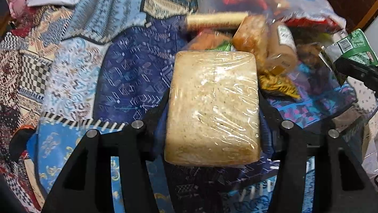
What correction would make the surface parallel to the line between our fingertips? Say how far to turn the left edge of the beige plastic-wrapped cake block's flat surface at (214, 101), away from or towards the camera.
0 degrees
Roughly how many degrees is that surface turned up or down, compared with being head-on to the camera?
17 degrees up
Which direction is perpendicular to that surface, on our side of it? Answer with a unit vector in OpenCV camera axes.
(-0.11, -0.27, -0.96)
